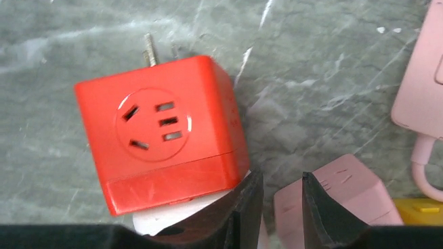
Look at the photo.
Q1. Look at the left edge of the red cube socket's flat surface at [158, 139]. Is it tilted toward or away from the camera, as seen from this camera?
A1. away

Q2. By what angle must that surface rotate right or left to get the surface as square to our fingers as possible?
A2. turn it 3 degrees left

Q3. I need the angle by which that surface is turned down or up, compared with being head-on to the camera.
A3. 6 degrees down

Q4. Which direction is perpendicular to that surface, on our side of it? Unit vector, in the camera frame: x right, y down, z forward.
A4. (-0.20, 0.05, -0.98)

